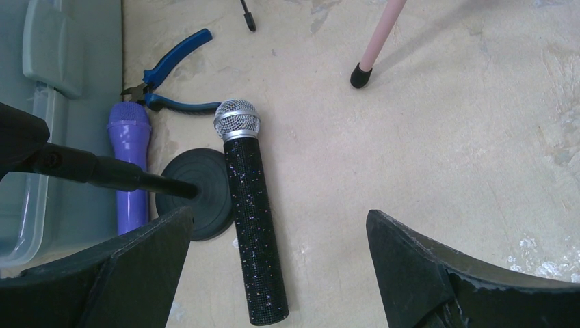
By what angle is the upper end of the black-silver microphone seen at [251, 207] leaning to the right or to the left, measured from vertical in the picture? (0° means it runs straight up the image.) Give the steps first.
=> Ends: upper [235, 99]; lower [268, 324]
Result: To the left by 8°.
